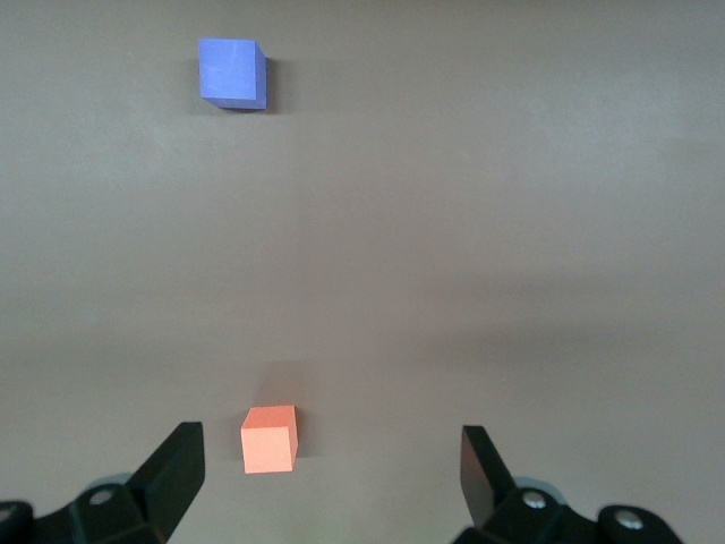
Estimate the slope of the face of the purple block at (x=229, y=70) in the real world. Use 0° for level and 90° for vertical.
1°

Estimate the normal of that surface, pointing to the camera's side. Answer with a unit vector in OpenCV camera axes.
[0.02, 0.21, -0.98]

